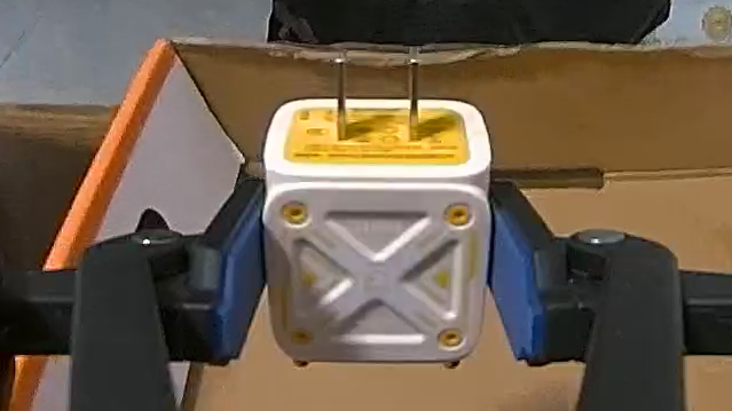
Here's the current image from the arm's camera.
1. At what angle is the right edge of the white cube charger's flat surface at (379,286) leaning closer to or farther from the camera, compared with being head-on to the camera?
1 degree closer to the camera.
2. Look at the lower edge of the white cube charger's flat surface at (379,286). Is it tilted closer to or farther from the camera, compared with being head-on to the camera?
Farther from the camera.
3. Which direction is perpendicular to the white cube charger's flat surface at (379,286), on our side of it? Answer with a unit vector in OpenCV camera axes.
x=-0.03, y=0.45, z=-0.89
